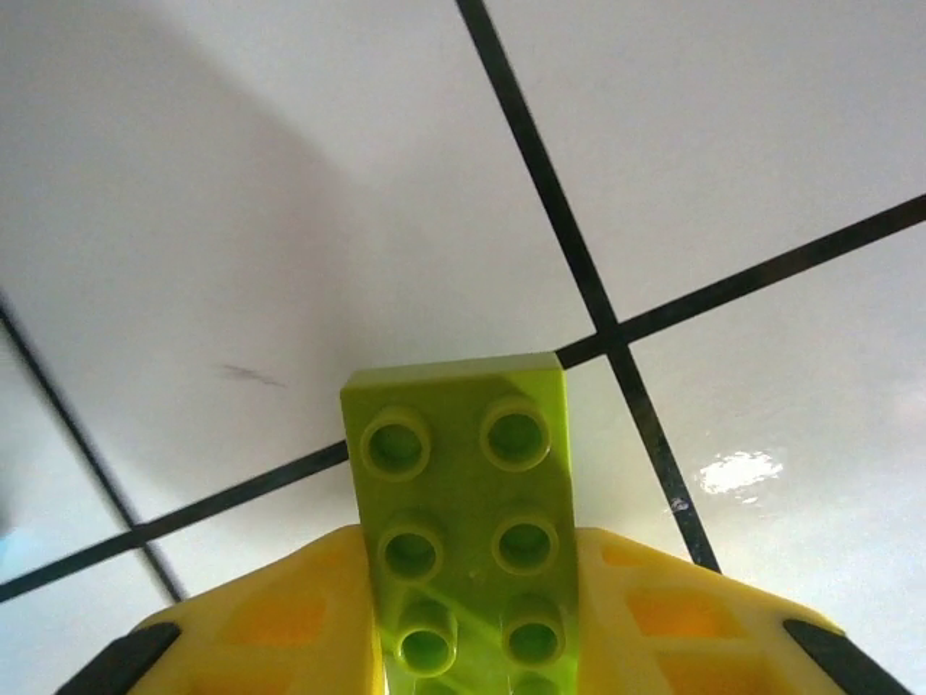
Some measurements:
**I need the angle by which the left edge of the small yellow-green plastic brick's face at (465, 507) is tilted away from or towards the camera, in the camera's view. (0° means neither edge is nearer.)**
Away by 4 degrees.

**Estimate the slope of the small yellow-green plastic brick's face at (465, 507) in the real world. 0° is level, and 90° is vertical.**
2 degrees.

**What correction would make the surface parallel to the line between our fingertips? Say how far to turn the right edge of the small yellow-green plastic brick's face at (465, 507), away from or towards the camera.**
Turn it away from the camera by 3 degrees.

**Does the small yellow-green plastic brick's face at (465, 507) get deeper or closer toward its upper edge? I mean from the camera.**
Closer.

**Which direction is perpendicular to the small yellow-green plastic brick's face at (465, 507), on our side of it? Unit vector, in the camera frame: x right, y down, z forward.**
[-0.07, 0.18, -0.98]

